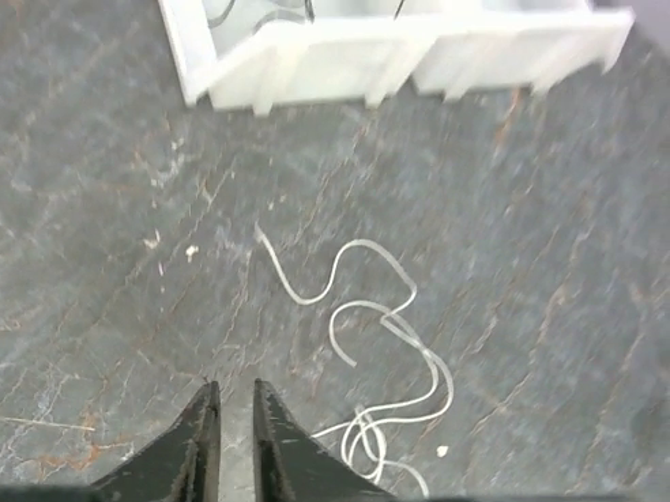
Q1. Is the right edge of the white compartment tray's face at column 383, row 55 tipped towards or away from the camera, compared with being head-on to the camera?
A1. Away from the camera.

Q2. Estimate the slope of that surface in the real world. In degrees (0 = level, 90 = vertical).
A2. 83°.

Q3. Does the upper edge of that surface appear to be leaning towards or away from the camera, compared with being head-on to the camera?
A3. Towards the camera.

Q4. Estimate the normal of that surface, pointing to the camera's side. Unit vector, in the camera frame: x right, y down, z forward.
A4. [0.25, 0.95, -0.17]

